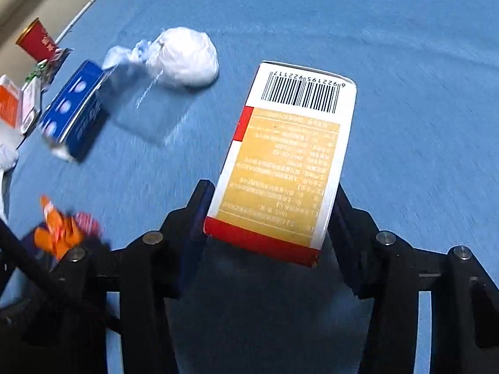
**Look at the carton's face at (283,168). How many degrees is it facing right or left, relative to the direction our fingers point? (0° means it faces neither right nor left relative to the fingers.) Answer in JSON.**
{"direction": "left", "degrees": 13}

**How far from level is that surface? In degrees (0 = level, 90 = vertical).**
11°

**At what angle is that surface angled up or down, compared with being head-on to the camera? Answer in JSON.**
{"direction": "up", "degrees": 13}

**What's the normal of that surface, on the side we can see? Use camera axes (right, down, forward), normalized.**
(-0.22, -0.16, -0.96)

